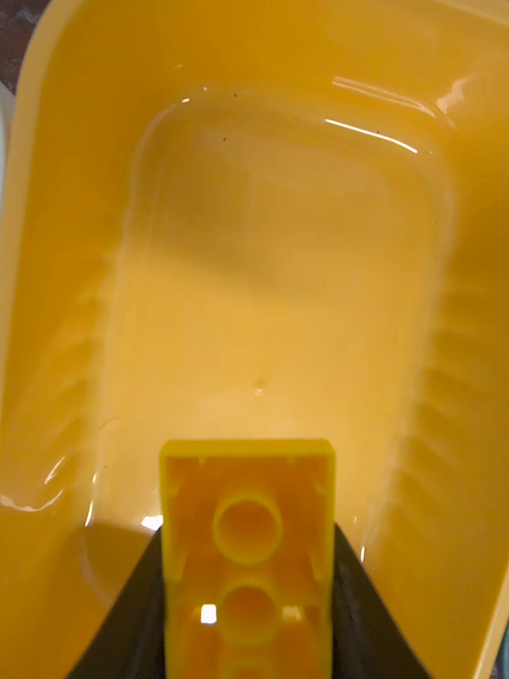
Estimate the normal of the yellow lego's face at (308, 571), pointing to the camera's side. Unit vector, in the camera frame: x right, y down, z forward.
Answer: x=0.01, y=0.00, z=-1.00
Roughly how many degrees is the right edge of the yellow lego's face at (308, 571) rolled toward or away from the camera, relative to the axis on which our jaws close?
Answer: Toward by 1°
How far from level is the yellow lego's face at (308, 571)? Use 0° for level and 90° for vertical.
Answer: 13°
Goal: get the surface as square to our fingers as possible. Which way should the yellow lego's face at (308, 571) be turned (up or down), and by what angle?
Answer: Turn it down by 29°
